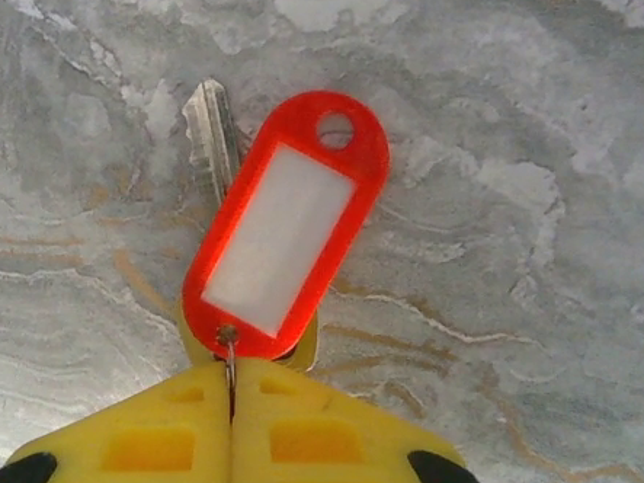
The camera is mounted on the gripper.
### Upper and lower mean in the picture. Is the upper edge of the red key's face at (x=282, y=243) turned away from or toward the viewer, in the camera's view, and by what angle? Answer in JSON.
{"direction": "toward", "degrees": 13}

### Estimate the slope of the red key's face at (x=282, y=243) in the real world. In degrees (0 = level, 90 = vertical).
1°.

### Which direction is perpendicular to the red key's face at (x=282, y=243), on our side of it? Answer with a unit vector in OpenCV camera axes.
(0.01, 0.21, -0.98)

